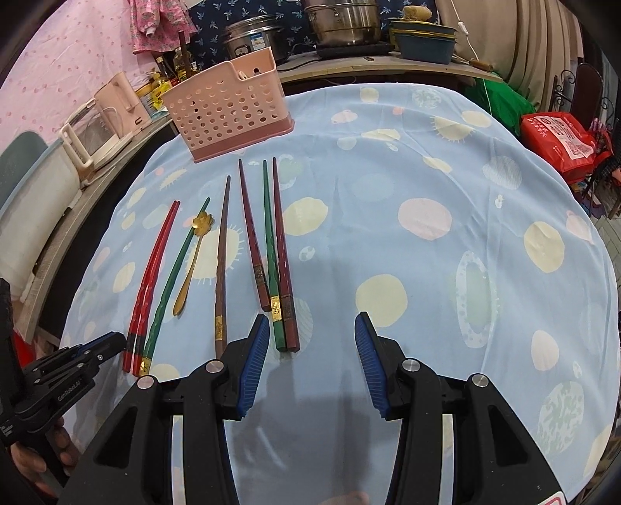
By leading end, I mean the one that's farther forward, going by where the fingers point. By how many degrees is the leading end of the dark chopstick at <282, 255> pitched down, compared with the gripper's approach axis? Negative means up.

-37

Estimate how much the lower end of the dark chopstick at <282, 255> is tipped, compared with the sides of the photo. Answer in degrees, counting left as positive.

-6

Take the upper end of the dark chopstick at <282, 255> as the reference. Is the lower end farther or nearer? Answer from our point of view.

nearer

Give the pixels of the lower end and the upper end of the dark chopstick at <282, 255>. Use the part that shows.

<293, 352> and <274, 157>

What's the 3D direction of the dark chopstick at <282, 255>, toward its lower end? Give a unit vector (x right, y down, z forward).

[0.15, 0.76, -0.63]

